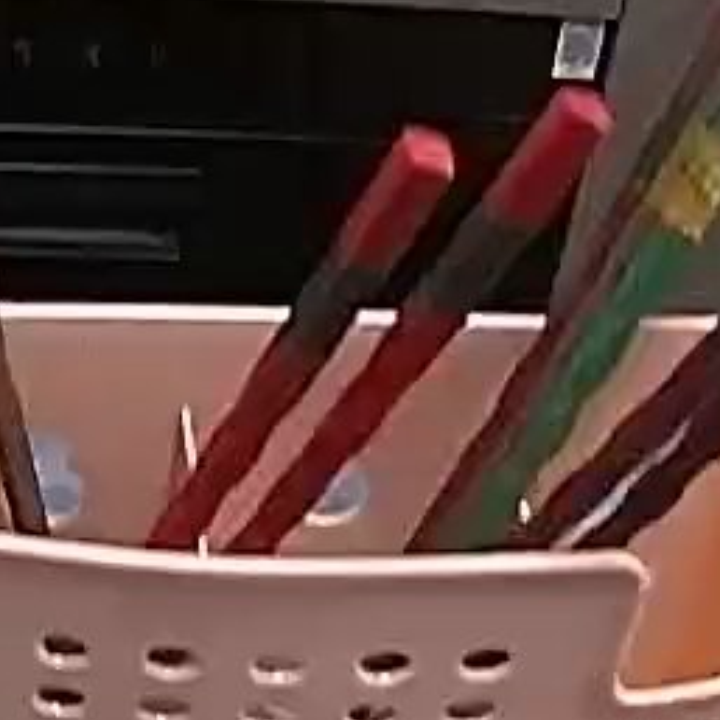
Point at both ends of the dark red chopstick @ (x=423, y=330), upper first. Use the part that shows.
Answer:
(x=599, y=96) and (x=239, y=559)
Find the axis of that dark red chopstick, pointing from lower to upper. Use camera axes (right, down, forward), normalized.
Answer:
(0.50, -0.65, -0.57)
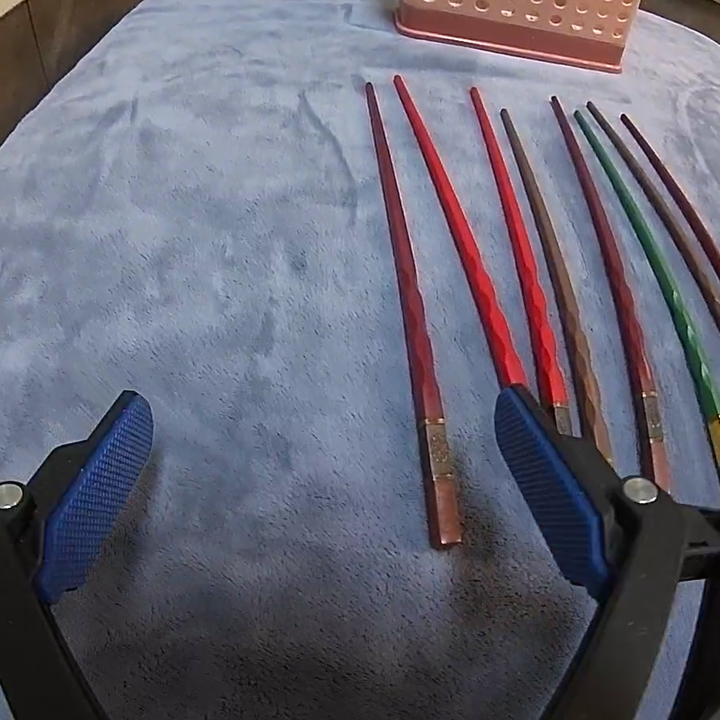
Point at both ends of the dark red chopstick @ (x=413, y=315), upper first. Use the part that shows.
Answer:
(x=368, y=83) and (x=446, y=547)
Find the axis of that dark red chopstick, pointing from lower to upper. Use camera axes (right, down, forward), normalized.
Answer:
(-0.07, -0.87, 0.50)
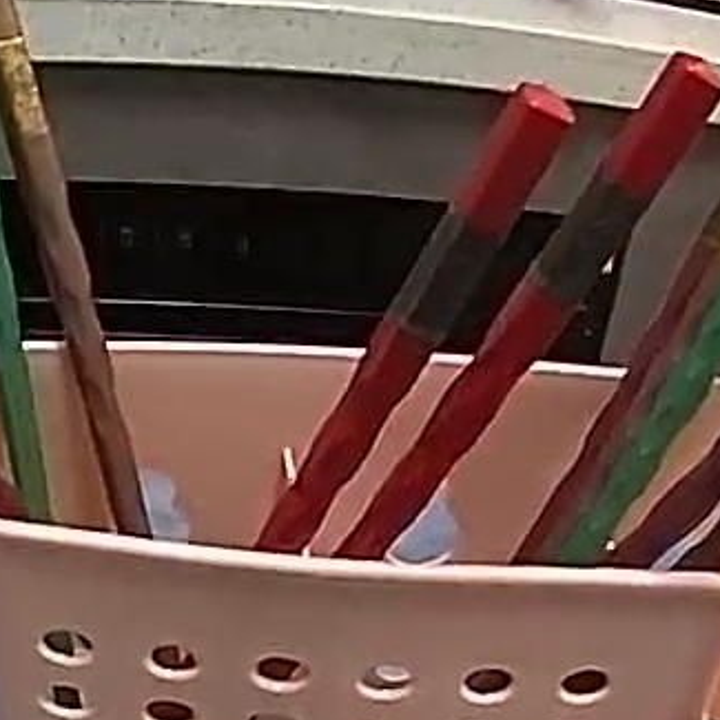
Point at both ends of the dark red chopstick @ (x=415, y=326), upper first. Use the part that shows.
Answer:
(x=555, y=93) and (x=268, y=558)
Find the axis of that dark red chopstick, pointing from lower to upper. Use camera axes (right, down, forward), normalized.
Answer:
(0.44, -0.72, -0.53)
